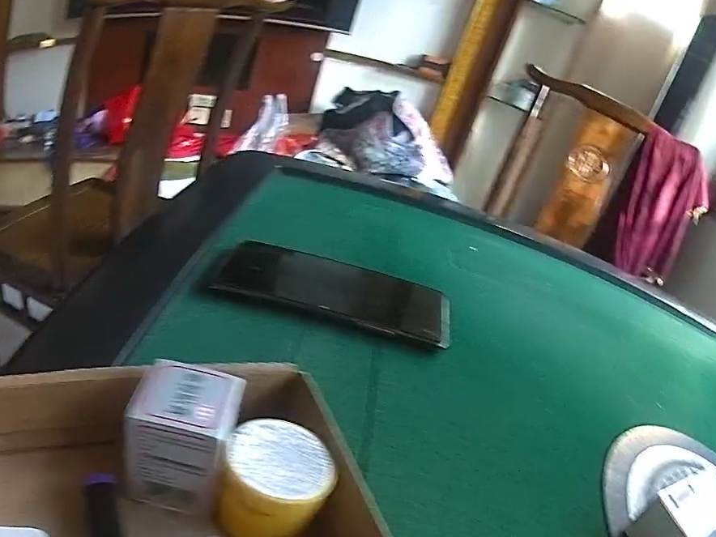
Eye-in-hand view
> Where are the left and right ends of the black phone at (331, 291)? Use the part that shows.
(206, 260) and (454, 329)
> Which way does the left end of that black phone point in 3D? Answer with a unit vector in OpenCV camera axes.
[-0.96, -0.29, 0.04]
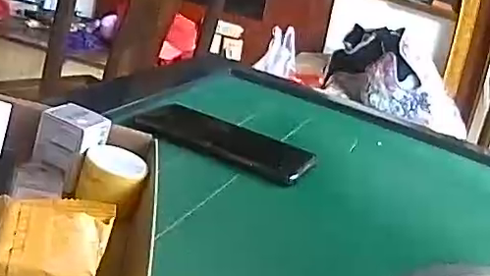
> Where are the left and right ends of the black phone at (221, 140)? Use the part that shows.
(131, 108) and (311, 173)
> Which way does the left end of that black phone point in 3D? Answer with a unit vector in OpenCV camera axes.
[-0.91, -0.32, 0.28]
